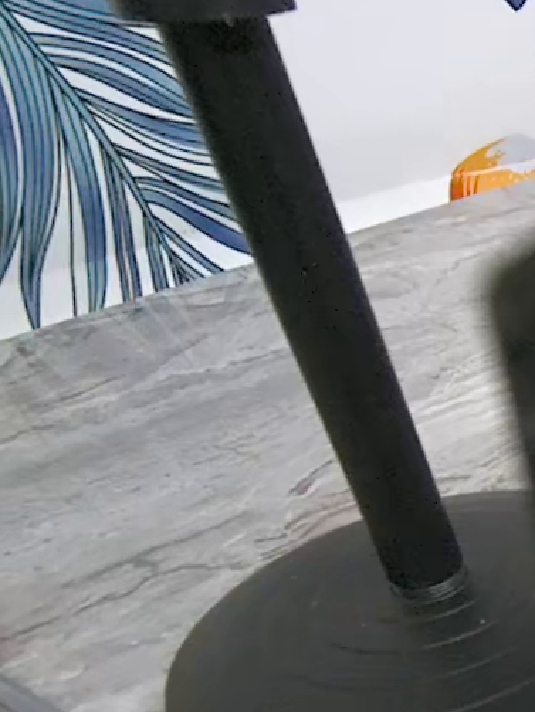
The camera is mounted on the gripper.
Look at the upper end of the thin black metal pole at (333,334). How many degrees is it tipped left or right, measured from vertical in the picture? 21° left.
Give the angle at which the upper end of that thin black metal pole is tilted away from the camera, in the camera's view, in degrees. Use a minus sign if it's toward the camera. -23
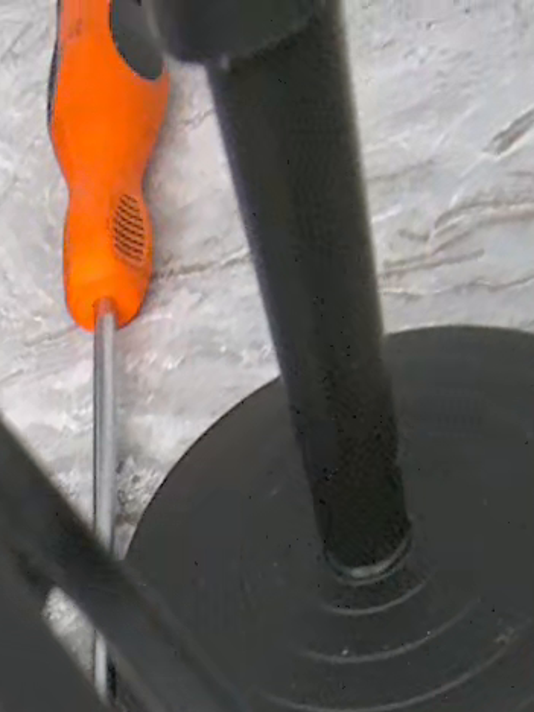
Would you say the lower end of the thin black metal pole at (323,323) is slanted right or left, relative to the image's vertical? Right.
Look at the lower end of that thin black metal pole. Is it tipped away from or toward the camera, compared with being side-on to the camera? Away.
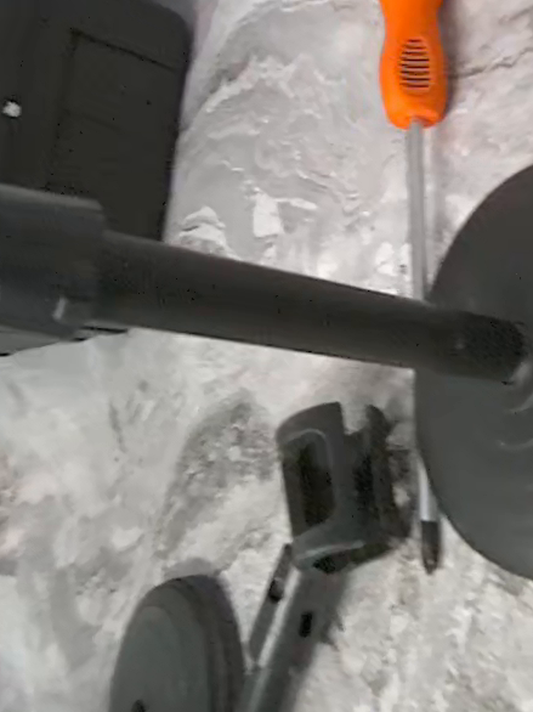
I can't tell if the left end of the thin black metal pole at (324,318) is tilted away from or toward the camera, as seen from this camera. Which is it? Toward.
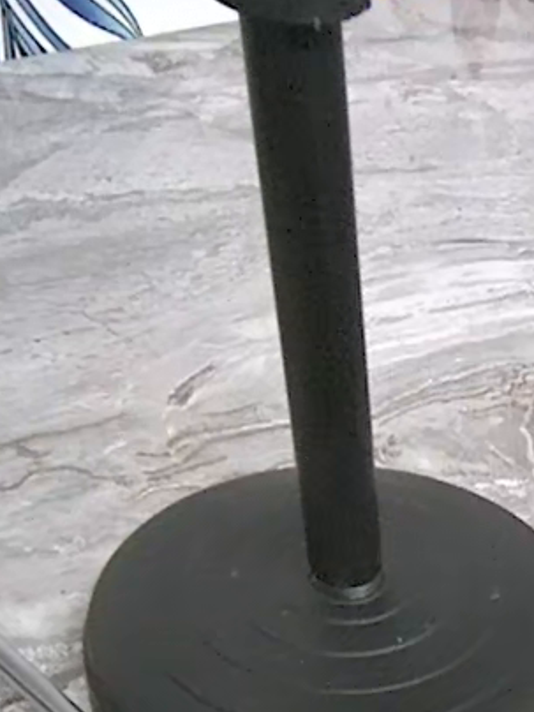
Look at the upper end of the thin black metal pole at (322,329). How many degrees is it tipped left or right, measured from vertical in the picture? 6° left.
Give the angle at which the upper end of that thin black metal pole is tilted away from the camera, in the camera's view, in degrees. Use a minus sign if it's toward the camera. -30
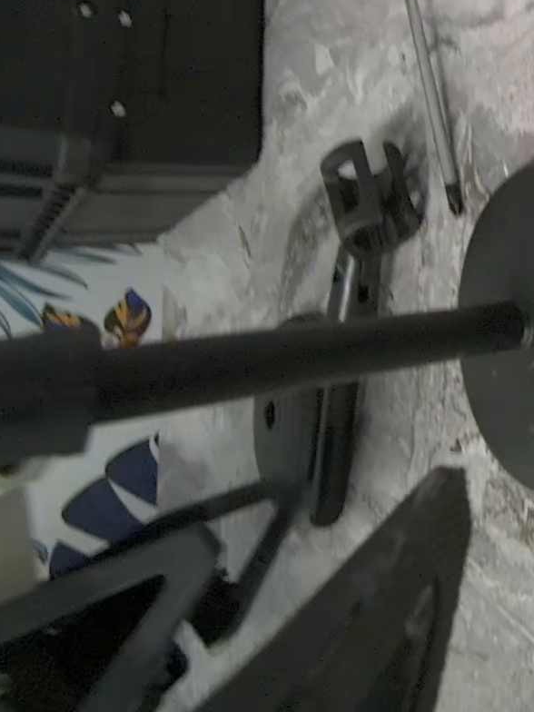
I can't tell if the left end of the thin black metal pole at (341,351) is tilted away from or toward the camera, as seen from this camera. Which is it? Toward.
